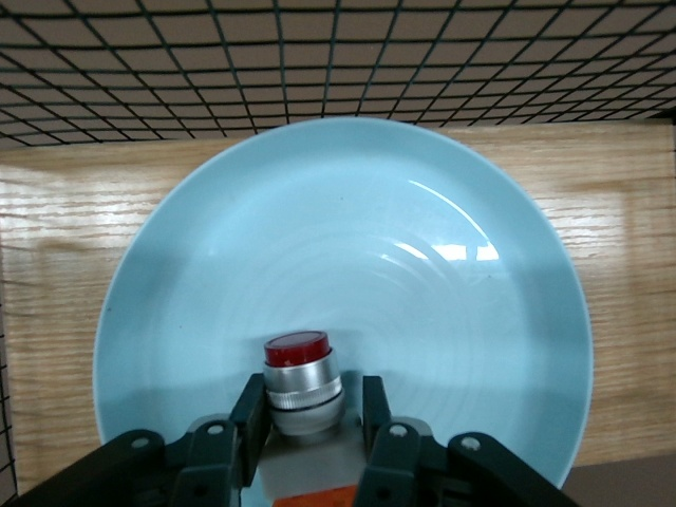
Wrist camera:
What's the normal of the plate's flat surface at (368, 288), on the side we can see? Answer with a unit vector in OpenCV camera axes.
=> x=0.09, y=0.04, z=-1.00
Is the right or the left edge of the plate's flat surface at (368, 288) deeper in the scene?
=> Right.
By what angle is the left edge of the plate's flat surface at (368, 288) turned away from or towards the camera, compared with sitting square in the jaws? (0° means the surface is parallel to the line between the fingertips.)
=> 6 degrees towards.
